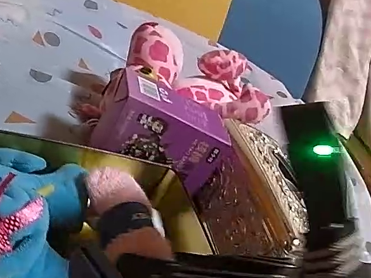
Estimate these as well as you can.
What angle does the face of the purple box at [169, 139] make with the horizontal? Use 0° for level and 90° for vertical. 86 degrees
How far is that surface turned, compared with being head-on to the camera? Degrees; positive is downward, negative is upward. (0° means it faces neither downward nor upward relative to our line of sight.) 31
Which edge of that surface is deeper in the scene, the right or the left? the right edge
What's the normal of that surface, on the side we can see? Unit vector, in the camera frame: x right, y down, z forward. x=0.20, y=0.51, z=-0.84
